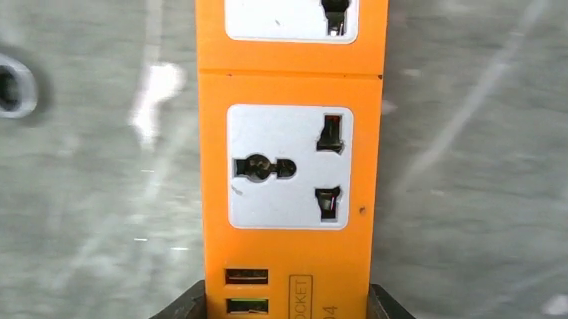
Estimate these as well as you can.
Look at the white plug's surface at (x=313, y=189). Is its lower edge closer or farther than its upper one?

farther

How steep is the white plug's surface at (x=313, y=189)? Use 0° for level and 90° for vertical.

9 degrees

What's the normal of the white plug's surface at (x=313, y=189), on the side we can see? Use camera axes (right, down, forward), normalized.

x=-0.01, y=0.11, z=-0.99

